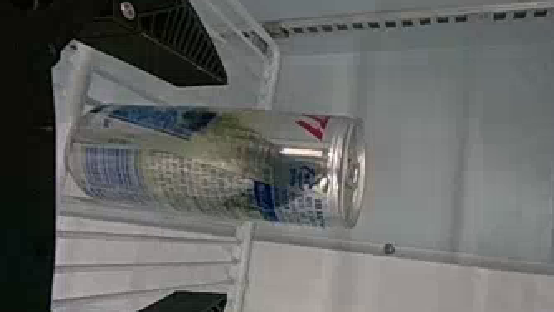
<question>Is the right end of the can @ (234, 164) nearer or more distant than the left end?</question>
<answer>nearer</answer>
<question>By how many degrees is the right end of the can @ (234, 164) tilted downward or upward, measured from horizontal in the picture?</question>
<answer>5 deg down</answer>
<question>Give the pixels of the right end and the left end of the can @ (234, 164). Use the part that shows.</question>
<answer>(366, 175) and (66, 151)</answer>
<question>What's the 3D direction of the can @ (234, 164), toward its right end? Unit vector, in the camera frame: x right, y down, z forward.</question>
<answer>(0.93, 0.06, -0.35)</answer>
